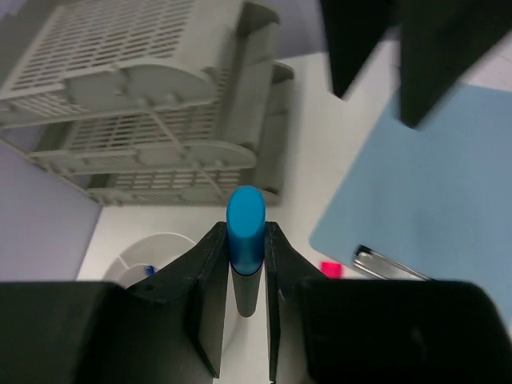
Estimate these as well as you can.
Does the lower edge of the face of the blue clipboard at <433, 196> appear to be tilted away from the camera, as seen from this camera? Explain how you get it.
Normal (right, down, forward): [-0.31, -0.47, -0.83]
Result: No.

